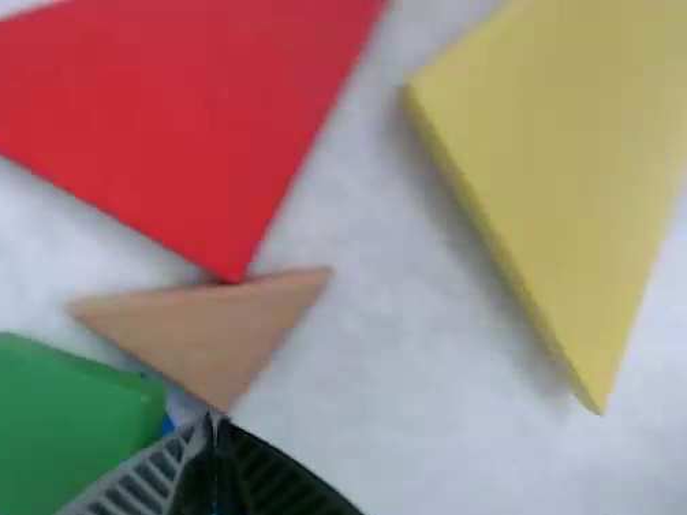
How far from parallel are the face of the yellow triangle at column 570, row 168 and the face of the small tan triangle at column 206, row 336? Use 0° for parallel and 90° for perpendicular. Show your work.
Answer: Normal (right, down, forward): x=0.17, y=0.13, z=-0.98
Other normal: x=0.12, y=0.15, z=-0.98
Result: 3 degrees
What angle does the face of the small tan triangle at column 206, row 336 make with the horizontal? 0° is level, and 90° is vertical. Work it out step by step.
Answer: Normal (right, down, forward): x=0.12, y=0.15, z=-0.98
Up: x=0.14, y=0.16, z=-0.98
Result: 2 degrees
